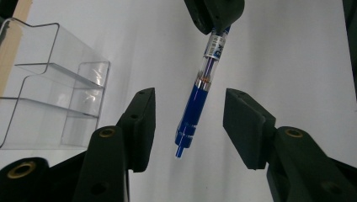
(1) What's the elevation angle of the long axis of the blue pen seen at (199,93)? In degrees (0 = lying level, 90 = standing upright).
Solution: 13 degrees
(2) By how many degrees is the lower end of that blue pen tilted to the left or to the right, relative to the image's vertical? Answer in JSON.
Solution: {"direction": "left", "degrees": 19}
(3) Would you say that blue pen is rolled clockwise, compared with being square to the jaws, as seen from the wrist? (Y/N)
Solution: Y
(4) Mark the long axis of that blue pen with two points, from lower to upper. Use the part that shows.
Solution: (176,157) and (223,25)
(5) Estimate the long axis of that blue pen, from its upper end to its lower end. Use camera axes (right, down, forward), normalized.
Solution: x=-0.32, y=0.94, z=0.09
